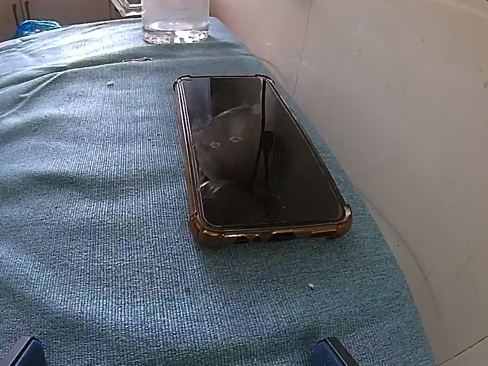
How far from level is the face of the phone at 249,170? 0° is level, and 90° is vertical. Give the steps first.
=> Normal (right, down, forward): [0.10, -0.73, -0.68]
Up: [0.15, -0.74, -0.66]
Result: 3 degrees.
